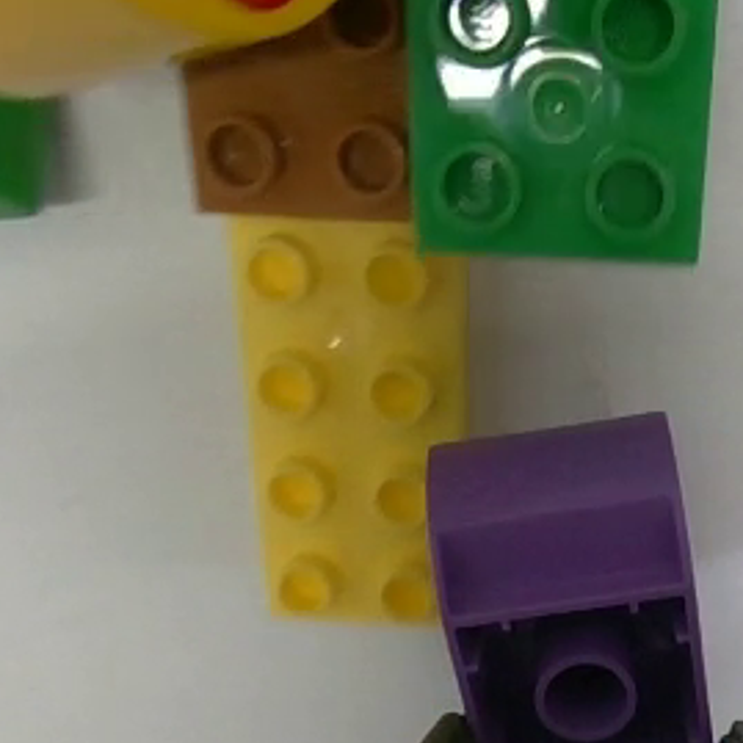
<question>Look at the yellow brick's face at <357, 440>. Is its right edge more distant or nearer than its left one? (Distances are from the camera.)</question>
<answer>nearer</answer>
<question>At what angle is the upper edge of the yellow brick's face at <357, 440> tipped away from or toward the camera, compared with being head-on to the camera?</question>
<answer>21° toward the camera</answer>
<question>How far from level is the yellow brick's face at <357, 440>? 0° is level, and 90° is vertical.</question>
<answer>5°</answer>
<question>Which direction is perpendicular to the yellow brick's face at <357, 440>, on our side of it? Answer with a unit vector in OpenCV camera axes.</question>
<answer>(-0.15, 0.30, -0.94)</answer>
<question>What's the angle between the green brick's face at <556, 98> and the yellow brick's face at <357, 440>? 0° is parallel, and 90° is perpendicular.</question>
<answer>8°</answer>
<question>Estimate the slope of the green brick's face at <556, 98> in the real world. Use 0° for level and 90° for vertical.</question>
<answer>10°</answer>
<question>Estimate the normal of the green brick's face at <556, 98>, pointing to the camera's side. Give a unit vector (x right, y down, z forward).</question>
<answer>(-0.10, 0.17, -0.98)</answer>
